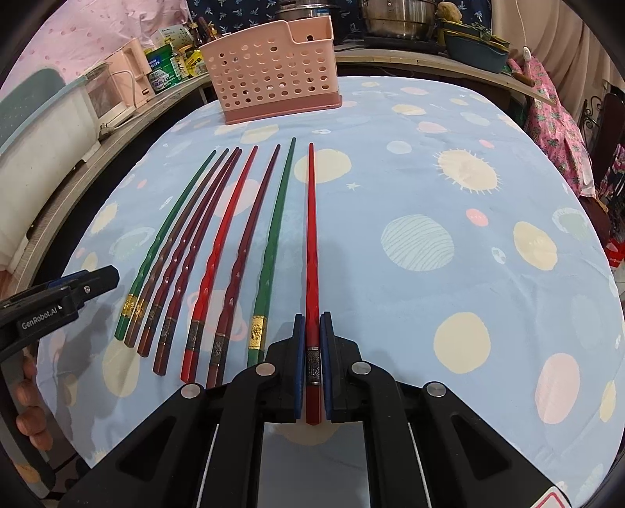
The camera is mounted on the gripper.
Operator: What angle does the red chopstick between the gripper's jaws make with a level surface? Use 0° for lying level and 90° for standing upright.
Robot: 3 degrees
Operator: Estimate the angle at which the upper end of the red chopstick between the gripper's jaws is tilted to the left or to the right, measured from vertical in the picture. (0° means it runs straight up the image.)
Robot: left by 1 degree
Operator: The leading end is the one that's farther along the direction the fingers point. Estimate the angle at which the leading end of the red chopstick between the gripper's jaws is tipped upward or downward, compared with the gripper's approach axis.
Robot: up by 39 degrees
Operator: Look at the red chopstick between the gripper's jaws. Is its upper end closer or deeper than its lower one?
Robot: deeper
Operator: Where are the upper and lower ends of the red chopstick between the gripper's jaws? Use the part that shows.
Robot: column 311, row 142 and column 314, row 424
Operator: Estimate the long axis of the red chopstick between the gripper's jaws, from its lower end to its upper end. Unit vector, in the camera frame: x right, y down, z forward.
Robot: x=-0.01, y=-0.79, z=0.62
